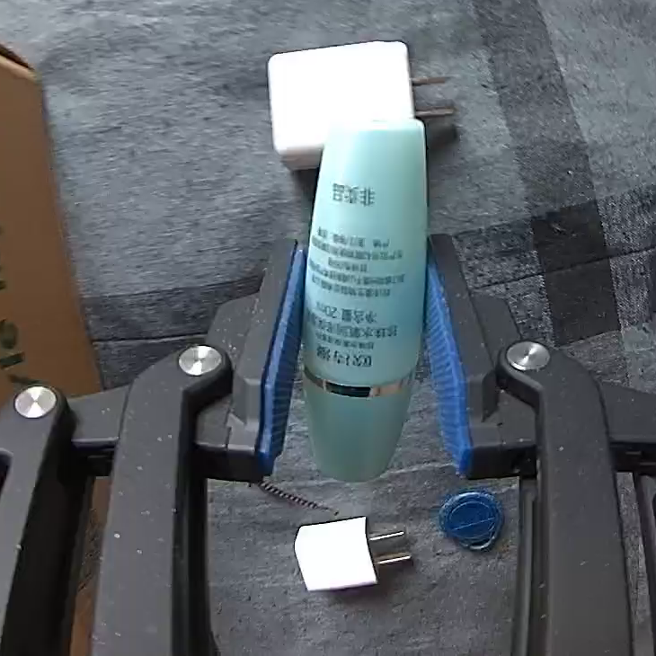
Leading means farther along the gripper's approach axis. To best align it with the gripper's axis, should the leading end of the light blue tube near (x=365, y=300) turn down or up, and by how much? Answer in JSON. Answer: {"turn": "down", "degrees": 73}
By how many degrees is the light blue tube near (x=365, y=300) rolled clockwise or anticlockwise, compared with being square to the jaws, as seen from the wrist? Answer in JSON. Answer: {"direction": "clockwise", "degrees": 4}
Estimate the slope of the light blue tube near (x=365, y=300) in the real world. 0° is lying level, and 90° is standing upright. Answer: 6 deg.
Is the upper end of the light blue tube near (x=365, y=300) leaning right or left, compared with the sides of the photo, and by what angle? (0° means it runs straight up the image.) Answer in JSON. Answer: {"direction": "right", "degrees": 4}
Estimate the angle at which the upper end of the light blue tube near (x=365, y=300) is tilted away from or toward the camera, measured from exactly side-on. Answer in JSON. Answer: {"direction": "toward", "degrees": 19}
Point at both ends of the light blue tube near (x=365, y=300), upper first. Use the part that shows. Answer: (x=376, y=118) and (x=352, y=480)
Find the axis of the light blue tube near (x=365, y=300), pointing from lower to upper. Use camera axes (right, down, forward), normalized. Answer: (0.05, -0.94, -0.35)
